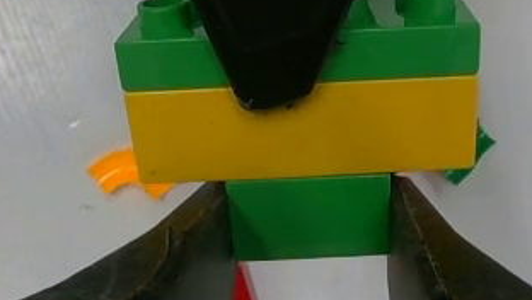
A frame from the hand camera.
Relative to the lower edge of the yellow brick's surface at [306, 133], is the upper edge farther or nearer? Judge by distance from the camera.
nearer
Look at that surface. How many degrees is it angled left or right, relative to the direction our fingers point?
4 degrees right
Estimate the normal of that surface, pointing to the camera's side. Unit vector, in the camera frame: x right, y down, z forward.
[-0.04, 0.49, -0.87]
